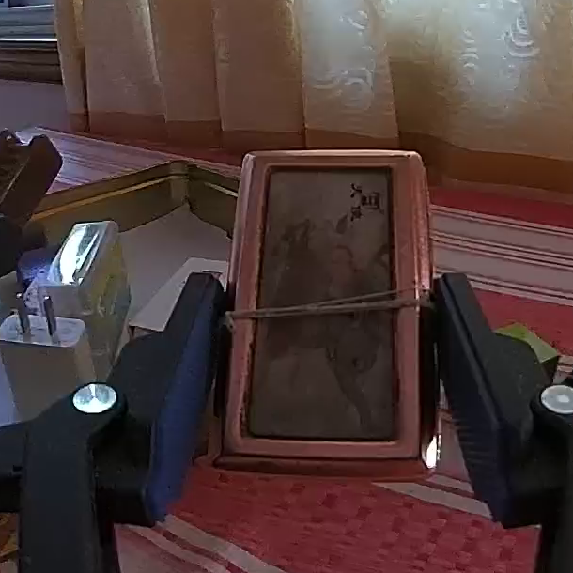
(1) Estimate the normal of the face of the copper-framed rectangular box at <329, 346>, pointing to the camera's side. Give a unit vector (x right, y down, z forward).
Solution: [-0.11, -0.39, -0.91]
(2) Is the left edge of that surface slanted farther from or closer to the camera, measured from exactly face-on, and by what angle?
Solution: 3 degrees farther from the camera.
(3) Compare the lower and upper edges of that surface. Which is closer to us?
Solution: The lower edge.
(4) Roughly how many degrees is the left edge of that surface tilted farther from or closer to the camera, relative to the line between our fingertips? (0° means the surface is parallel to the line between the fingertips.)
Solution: 3 degrees farther from the camera.
